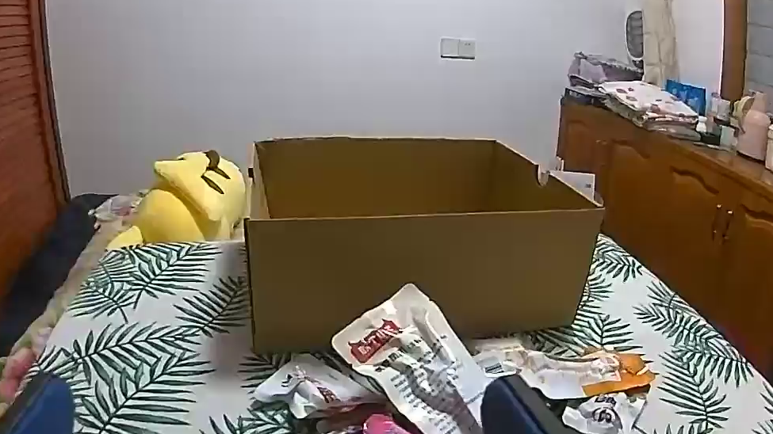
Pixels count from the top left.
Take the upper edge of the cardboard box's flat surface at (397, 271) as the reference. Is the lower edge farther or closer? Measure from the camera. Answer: Farther
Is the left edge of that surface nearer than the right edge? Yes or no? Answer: Yes
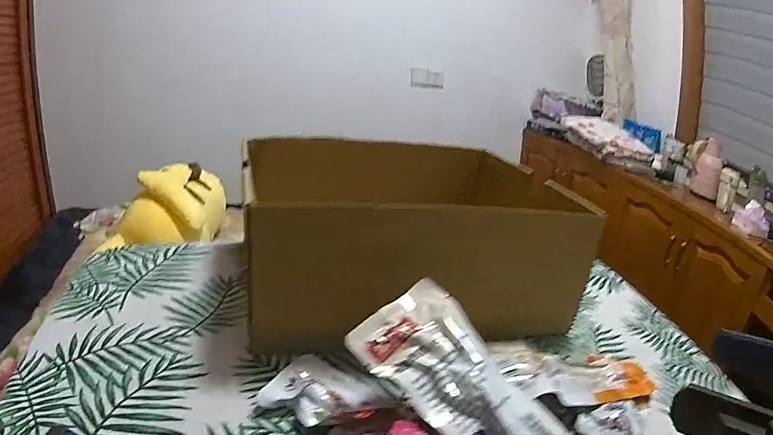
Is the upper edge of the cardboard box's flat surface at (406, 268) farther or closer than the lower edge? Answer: Closer
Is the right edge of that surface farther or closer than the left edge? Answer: Farther
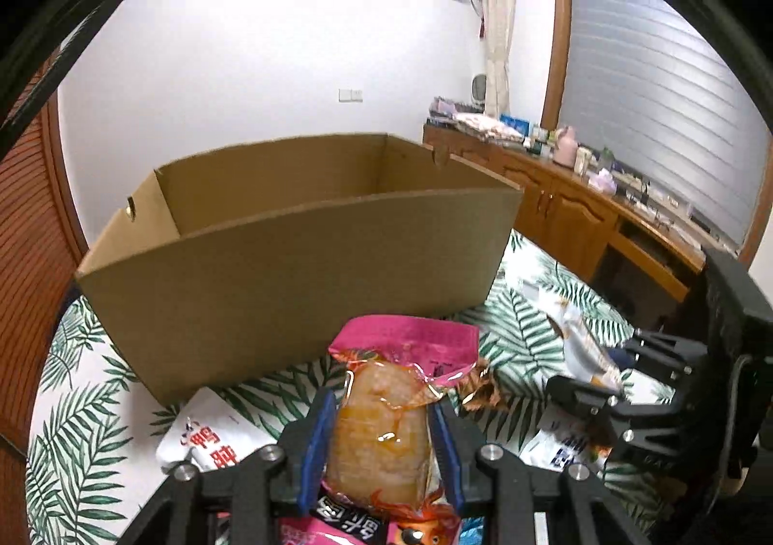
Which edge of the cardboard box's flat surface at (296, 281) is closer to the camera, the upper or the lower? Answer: Upper
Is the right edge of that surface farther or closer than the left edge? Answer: Farther
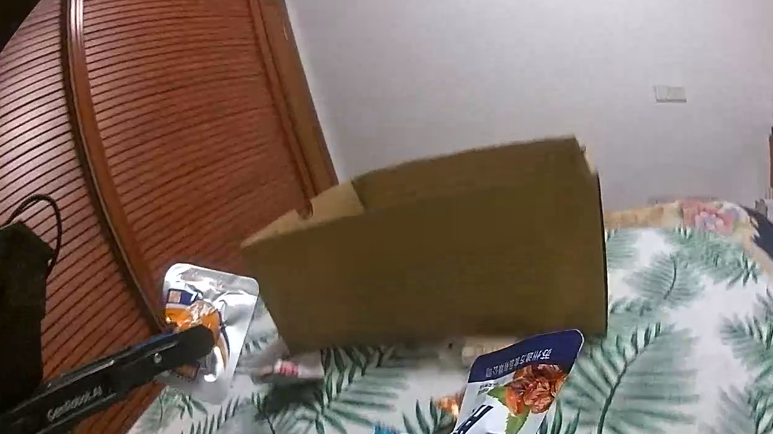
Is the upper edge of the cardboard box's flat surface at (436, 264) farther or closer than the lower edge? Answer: Closer
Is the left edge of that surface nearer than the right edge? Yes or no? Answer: No
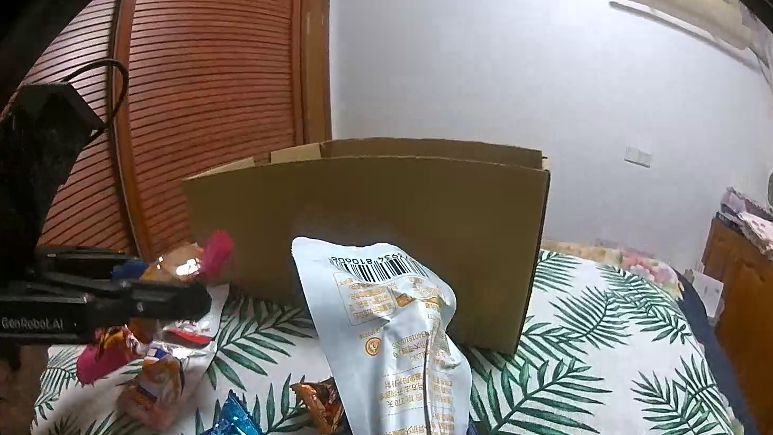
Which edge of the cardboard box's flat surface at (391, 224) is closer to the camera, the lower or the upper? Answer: Upper
